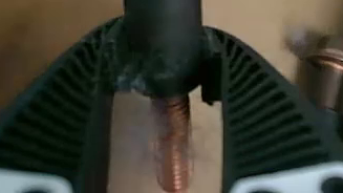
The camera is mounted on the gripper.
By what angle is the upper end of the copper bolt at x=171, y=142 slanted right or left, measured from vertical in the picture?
left by 1 degree
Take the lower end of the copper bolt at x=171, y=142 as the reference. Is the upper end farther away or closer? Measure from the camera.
closer
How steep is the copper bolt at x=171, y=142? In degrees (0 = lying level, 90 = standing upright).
57 degrees
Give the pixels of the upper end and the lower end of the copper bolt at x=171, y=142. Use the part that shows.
x=171, y=96 and x=172, y=191
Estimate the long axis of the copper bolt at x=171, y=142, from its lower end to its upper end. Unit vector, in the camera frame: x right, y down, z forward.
x=-0.01, y=-0.72, z=-0.69
